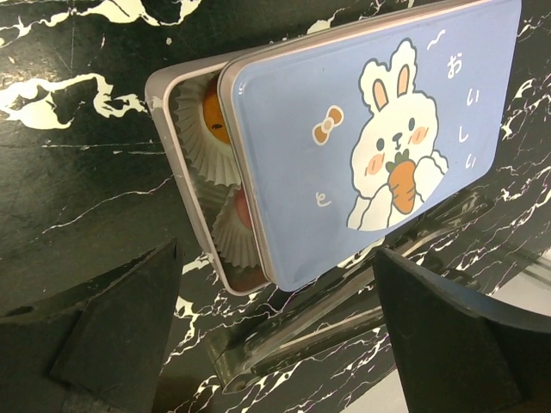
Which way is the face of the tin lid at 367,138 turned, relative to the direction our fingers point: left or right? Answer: Right.
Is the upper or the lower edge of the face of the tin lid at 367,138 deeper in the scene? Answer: The lower edge.
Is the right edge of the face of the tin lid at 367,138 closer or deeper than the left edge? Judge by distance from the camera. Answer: Deeper.
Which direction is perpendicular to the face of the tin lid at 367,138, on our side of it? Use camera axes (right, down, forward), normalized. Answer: x=0.51, y=0.35, z=-0.79
